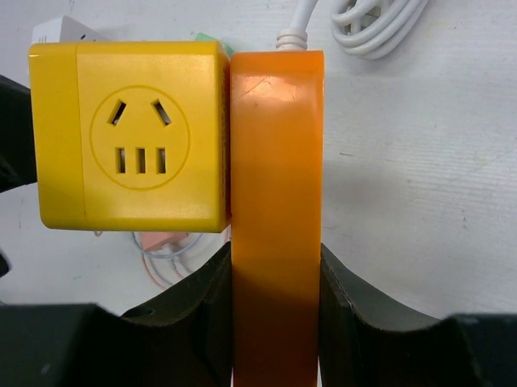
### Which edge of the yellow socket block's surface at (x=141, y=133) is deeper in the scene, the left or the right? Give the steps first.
Normal (right, down, forward): (-0.07, 0.10, -0.99)
Result: left

